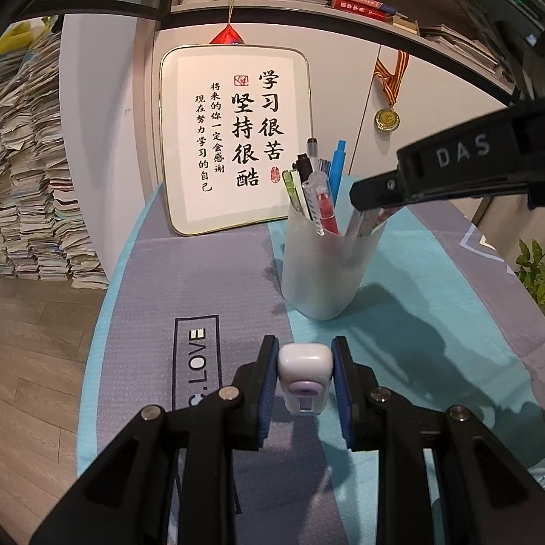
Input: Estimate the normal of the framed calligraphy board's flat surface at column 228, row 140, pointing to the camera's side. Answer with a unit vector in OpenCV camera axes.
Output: [0.37, 0.30, -0.88]
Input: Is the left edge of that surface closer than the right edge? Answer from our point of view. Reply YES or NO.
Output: YES
